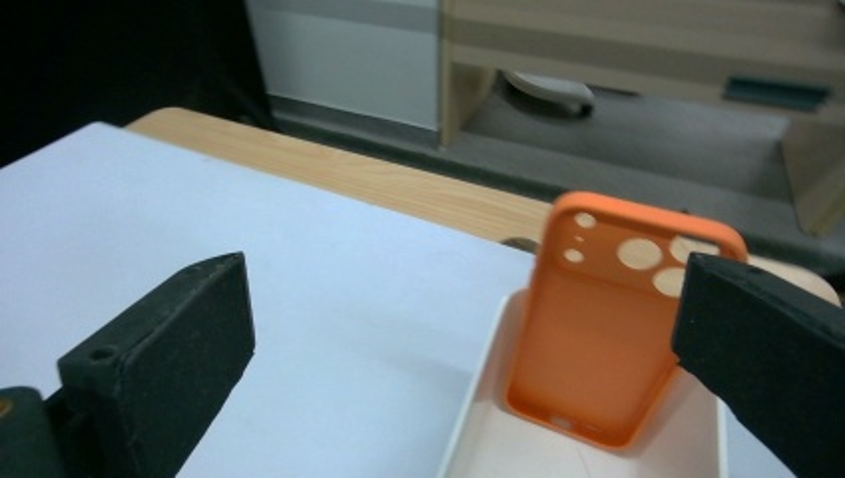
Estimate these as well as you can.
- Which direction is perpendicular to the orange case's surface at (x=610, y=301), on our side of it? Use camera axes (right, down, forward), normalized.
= (-0.34, 0.62, -0.71)
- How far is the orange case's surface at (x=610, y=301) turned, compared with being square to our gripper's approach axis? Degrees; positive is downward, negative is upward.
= 23
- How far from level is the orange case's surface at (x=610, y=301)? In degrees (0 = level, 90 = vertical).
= 87 degrees.
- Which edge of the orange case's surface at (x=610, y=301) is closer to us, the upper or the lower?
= The upper edge.
